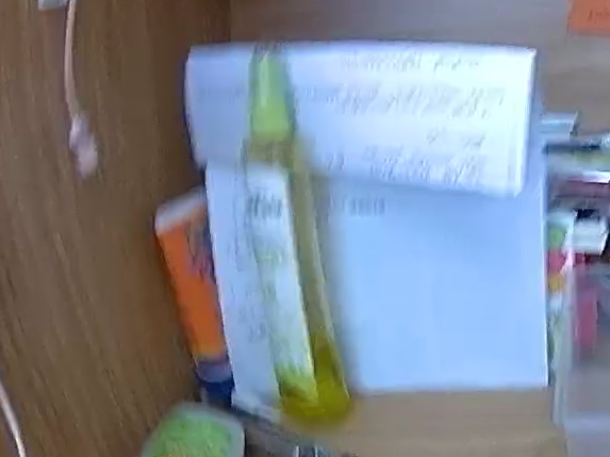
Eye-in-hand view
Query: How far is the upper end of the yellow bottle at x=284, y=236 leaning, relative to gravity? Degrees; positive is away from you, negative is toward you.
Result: 3
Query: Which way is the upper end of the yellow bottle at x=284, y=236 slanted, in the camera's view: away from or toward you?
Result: Toward.
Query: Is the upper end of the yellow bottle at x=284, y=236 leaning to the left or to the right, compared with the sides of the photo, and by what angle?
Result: 8° left.
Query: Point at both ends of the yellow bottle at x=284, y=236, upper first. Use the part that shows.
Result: x=268, y=48 and x=319, y=422
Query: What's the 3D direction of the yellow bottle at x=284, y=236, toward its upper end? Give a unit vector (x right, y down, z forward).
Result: x=-0.13, y=-0.96, z=-0.24
